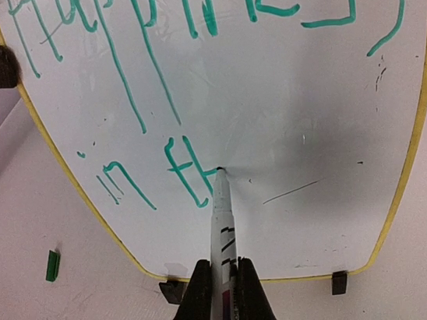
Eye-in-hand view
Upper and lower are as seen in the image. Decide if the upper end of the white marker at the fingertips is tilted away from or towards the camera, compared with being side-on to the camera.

Away.

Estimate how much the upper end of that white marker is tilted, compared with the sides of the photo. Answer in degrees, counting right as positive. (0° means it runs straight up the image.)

-1

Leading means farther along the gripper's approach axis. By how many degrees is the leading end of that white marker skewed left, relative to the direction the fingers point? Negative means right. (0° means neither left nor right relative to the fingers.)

1

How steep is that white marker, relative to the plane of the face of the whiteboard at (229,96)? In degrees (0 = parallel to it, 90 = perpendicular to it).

80 degrees.

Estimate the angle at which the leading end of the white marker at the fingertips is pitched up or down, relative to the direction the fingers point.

2 degrees up.

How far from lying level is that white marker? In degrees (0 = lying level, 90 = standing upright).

26 degrees.

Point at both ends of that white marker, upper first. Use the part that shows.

(222,167) and (223,319)

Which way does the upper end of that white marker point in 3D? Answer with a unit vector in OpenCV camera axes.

(0.02, -0.56, 0.83)

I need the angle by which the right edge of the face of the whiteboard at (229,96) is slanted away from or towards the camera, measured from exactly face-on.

6 degrees towards.

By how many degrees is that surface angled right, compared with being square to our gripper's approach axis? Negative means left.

-6

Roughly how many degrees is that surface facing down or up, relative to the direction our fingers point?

9 degrees down.

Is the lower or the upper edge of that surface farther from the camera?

Lower.

